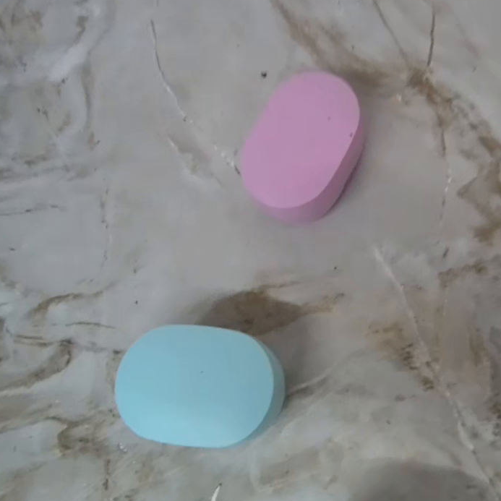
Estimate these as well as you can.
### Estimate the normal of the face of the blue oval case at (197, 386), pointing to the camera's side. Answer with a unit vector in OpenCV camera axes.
[-0.31, -0.30, -0.90]

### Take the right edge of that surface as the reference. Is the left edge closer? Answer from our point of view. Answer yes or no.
No

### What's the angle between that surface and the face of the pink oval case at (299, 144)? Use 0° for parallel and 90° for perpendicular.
2°

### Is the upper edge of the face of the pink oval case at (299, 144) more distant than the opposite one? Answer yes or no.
Yes

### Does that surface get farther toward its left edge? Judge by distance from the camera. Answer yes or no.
Yes

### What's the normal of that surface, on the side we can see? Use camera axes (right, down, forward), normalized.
[-0.35, -0.30, -0.89]

